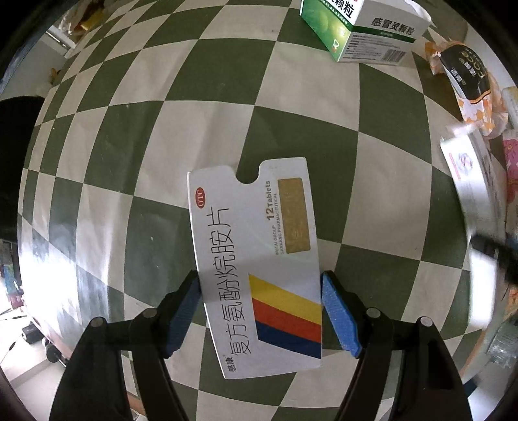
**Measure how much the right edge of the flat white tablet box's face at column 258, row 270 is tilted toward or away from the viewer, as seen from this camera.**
1 degree toward

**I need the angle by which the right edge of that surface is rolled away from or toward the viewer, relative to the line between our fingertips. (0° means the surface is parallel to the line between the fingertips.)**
1 degree toward

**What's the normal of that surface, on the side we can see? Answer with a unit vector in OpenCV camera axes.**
[-0.01, -0.08, -1.00]

